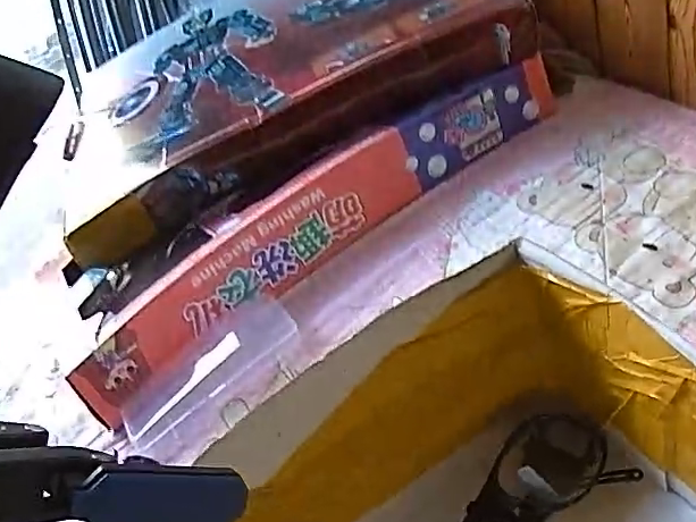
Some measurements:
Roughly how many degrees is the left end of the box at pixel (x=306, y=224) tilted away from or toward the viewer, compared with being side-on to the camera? Toward by 16°
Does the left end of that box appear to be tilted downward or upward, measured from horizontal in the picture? Down
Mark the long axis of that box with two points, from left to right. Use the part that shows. (x=86, y=405) and (x=550, y=75)
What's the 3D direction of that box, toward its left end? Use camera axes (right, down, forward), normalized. [-0.79, 0.56, -0.26]
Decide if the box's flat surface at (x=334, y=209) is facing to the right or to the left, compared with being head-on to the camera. Right
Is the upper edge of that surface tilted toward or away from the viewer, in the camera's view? Toward
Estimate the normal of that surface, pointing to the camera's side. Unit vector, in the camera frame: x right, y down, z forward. [0.43, 0.21, -0.88]
